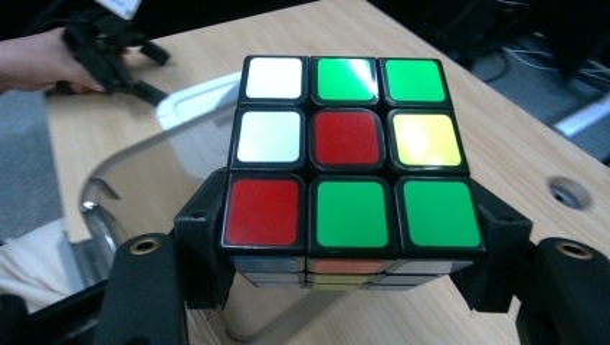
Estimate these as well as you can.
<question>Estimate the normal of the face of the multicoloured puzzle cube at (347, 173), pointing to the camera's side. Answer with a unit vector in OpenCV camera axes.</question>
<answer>(0.00, -0.47, -0.88)</answer>
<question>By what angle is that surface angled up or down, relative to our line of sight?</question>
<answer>up by 28°</answer>
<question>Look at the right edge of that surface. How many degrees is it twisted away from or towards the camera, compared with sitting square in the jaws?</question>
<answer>towards the camera by 1°</answer>
